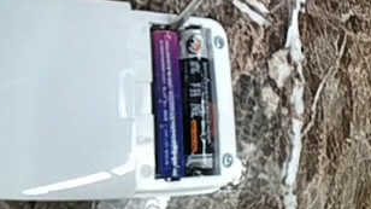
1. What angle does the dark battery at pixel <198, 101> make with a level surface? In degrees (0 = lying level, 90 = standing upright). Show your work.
Ends: lower <200, 174>; upper <193, 28>
Axis, upper to lower (right, down, forward): [0.05, 0.99, -0.16]
Up: [0.45, -0.16, -0.88]
Result: 1°
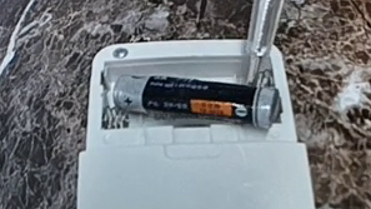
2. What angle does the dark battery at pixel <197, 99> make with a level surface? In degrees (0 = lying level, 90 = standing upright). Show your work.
Ends: right <280, 111>; left <112, 90>
Axis, left to right (right, down, forward): [0.96, 0.13, -0.27]
Up: [-0.41, -0.48, -0.78]
Result: 14°
